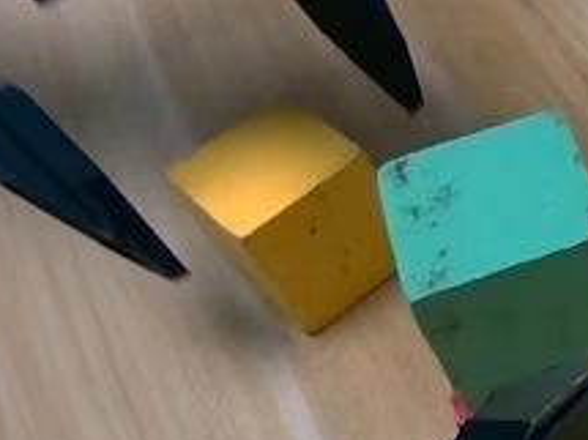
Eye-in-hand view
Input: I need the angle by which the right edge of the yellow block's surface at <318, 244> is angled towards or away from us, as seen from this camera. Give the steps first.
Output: Normal (right, down, forward): [0.45, 0.36, -0.82]
Result: 30° away
